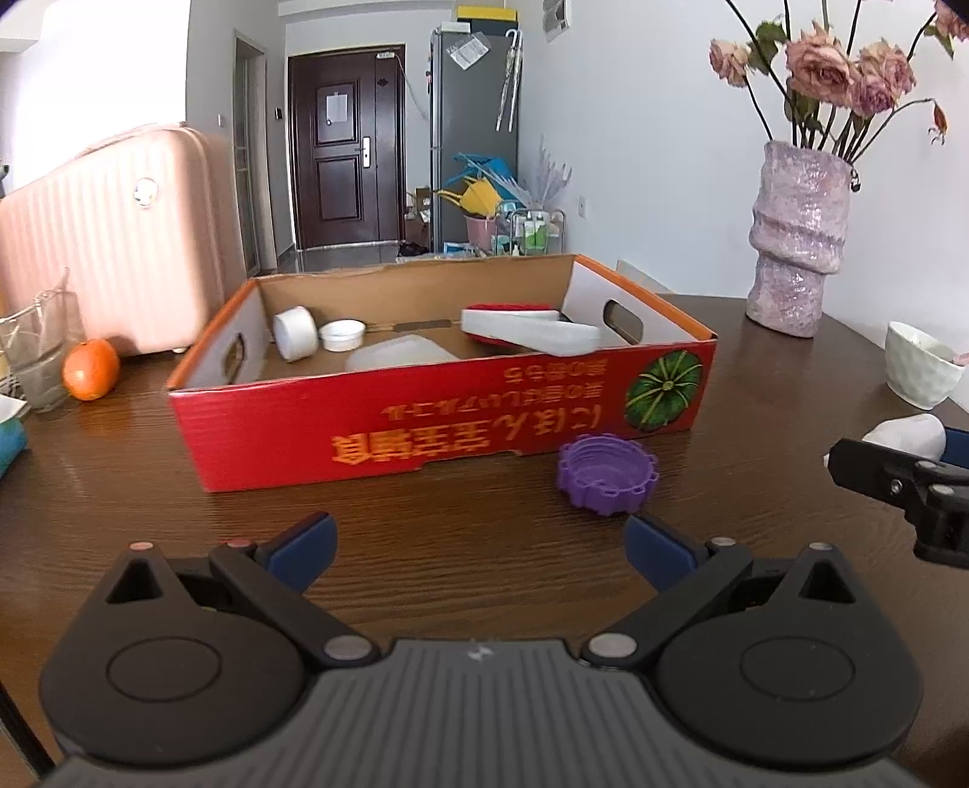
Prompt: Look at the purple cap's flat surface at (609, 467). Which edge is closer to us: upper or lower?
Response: Lower.

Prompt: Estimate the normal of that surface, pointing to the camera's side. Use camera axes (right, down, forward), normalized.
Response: [0.01, -0.83, -0.56]

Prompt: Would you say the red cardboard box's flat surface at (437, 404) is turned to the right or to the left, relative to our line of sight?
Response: Right.

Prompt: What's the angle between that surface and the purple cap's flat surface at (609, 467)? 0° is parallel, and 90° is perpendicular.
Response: 90 deg.

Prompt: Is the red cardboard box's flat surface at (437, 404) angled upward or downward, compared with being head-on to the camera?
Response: Down.

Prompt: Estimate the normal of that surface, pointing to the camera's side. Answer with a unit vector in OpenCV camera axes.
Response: [0.24, 0.54, -0.80]

